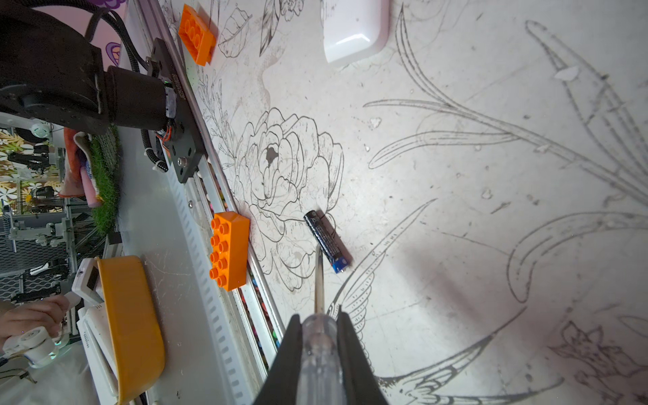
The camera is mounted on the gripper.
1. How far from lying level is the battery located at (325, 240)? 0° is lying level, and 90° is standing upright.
1°
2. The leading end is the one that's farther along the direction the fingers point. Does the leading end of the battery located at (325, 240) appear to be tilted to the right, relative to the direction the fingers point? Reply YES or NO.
NO
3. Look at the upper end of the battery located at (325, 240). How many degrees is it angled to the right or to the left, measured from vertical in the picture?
to the left by 31°
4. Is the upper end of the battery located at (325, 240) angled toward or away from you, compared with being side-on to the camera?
away from me
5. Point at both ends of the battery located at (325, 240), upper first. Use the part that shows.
(307, 212) and (343, 270)
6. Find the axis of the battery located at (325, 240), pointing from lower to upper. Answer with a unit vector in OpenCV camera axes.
[-0.53, -0.76, 0.37]
